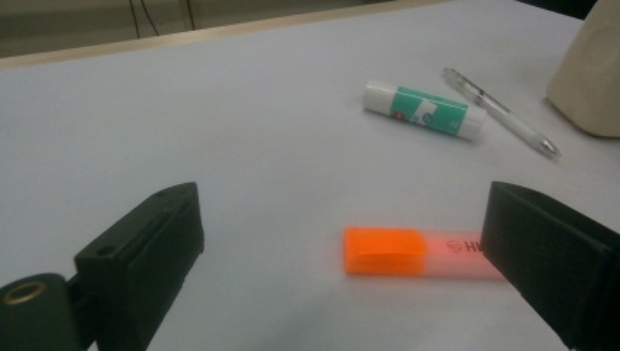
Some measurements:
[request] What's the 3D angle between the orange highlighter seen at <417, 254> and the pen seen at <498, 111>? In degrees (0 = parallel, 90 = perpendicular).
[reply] 70 deg
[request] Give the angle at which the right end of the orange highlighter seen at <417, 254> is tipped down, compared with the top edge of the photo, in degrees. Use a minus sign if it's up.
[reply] 4
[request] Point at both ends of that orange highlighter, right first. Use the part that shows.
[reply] <503, 260> and <343, 248>
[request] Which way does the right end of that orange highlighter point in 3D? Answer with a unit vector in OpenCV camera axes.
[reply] [1.00, 0.07, 0.00]
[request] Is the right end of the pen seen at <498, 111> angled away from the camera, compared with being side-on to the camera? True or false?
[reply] false
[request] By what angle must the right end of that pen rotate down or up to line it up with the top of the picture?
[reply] turn it up by 37 deg
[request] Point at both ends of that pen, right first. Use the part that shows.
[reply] <559, 157> and <443, 70>
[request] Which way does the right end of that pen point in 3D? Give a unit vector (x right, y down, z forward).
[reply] [0.30, 0.66, -0.68]
